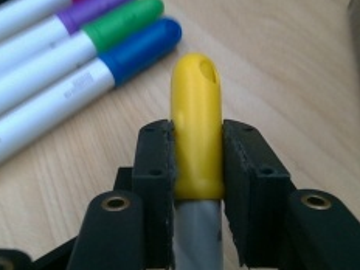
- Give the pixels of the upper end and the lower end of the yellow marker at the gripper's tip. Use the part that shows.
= 197,53 and 200,199
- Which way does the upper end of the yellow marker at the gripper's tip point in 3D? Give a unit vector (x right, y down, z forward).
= (0.01, -0.92, 0.40)
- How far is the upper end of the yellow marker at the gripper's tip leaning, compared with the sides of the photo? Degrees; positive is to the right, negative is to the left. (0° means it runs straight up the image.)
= -1
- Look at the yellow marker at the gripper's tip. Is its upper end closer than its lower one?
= Nope.
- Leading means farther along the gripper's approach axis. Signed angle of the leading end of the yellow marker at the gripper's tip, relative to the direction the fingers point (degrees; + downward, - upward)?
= -47
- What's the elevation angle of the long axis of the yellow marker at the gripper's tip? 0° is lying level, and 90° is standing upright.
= 5°.
